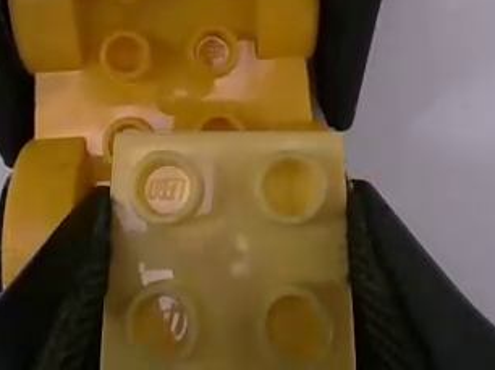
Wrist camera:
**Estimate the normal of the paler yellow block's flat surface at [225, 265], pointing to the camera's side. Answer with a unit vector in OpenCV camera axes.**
[0.04, 0.02, -1.00]

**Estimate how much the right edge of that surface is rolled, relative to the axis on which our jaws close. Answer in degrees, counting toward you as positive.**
-2

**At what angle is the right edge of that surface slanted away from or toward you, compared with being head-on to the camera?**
1° away from me

